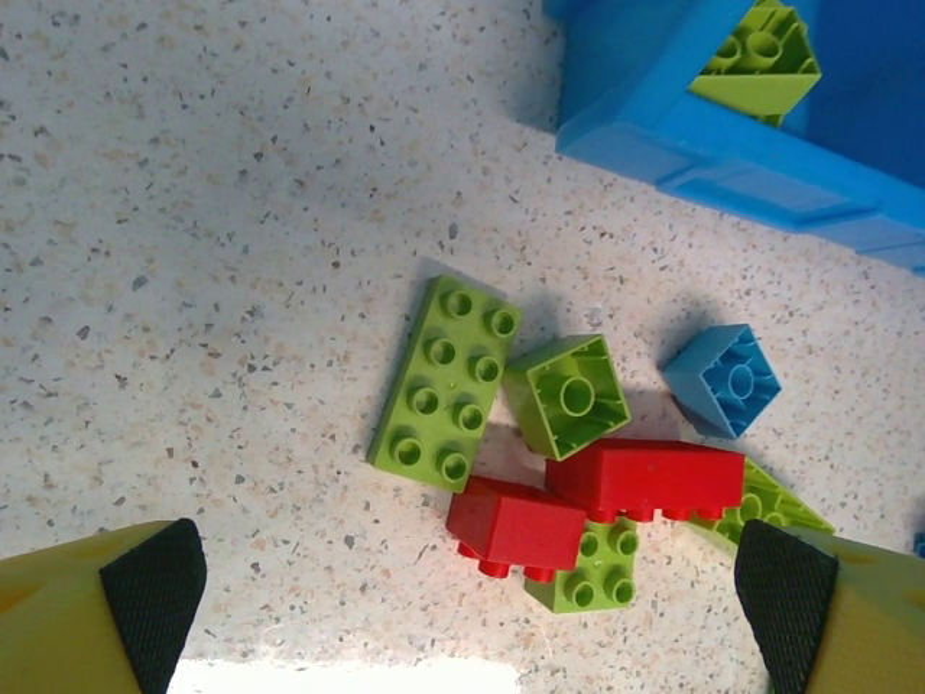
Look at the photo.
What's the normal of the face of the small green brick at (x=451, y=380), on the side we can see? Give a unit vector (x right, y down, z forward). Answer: [0.40, -0.02, -0.92]
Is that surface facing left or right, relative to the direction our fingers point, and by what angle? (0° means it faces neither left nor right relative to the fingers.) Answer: Right by 27°.
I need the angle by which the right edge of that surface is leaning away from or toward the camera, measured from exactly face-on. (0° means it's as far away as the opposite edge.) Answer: Away from the camera by 22°.
